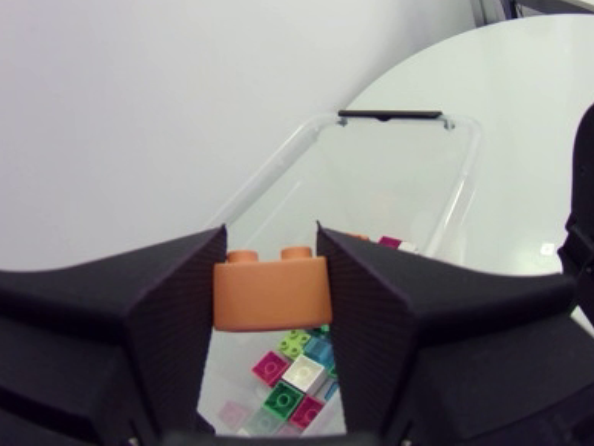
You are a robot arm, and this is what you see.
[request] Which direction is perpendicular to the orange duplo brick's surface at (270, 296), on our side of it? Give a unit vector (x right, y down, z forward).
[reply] x=0.02, y=-0.11, z=-0.99
